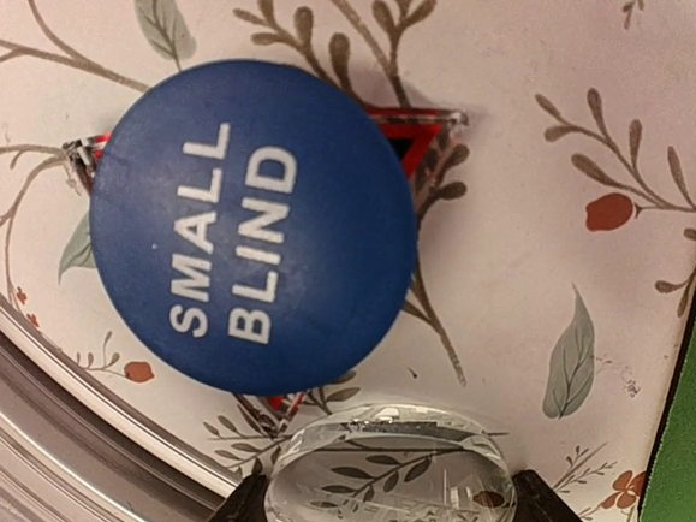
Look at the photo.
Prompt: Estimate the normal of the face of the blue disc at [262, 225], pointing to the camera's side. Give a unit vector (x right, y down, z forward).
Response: (-0.06, 0.29, -0.95)

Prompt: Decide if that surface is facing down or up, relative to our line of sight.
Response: Down

